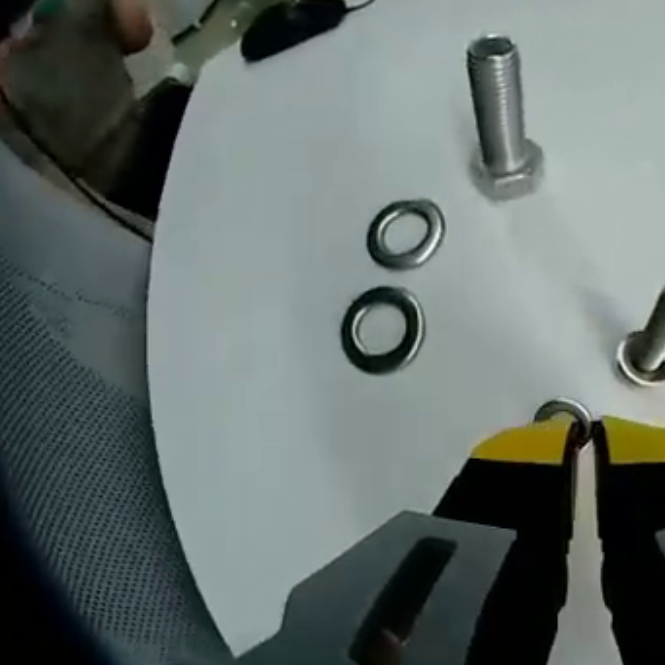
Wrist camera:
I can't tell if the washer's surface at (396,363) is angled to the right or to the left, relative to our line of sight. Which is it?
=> left
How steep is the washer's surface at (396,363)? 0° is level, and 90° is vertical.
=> 0°
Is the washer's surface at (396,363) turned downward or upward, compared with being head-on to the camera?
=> up
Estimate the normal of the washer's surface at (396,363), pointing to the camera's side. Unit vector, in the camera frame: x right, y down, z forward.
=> x=-0.48, y=-0.35, z=-0.80
